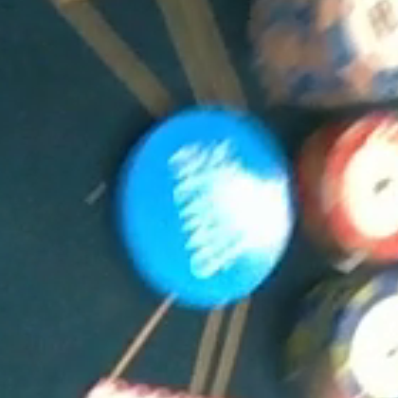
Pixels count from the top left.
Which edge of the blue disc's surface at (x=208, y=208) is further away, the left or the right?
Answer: the right edge
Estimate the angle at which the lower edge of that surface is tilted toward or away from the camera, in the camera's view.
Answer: toward the camera by 4°
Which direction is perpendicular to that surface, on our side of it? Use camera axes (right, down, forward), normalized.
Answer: x=0.47, y=-0.07, z=-0.88
